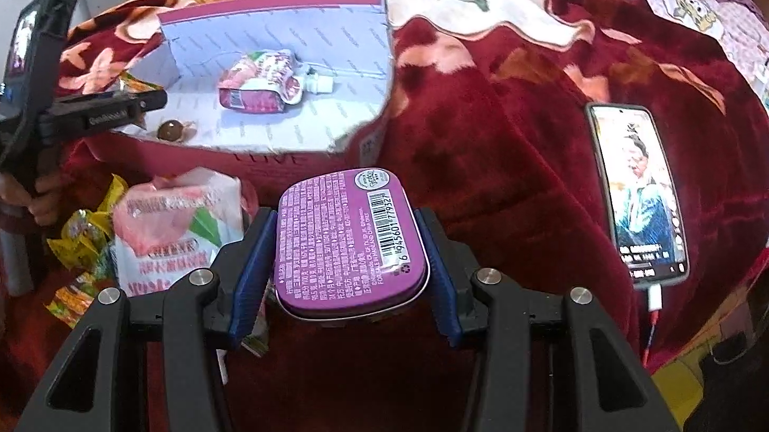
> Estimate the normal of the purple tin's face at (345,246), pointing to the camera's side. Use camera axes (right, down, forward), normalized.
x=-0.04, y=-0.62, z=-0.78
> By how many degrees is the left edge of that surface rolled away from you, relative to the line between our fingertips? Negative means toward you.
7
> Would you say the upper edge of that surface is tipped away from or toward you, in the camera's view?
Away from me.
